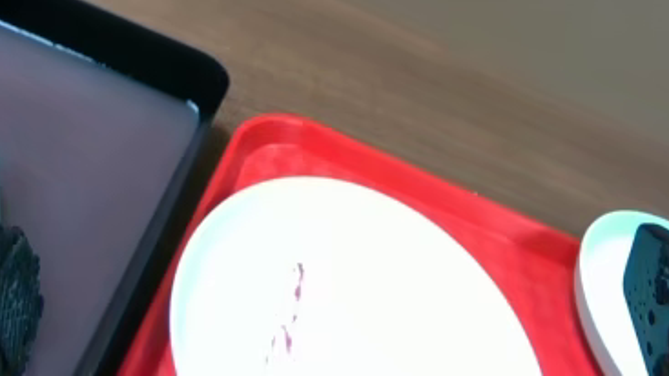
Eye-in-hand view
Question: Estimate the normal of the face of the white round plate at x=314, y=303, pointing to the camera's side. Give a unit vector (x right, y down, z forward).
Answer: x=0.41, y=-0.66, z=-0.63

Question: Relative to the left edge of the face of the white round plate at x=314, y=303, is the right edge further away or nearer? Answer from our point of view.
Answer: Further away.

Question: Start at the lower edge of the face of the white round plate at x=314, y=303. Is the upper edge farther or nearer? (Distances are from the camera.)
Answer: Farther.

